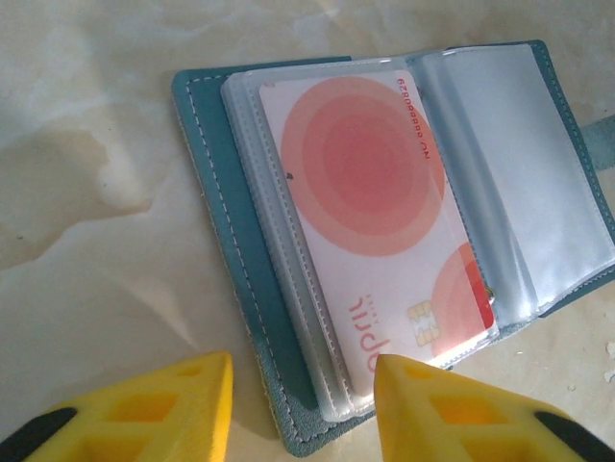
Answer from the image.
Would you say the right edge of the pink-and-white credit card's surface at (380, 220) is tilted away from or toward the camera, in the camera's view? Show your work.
Normal (right, down, forward): (0.37, -0.17, -0.91)
Result: Away from the camera
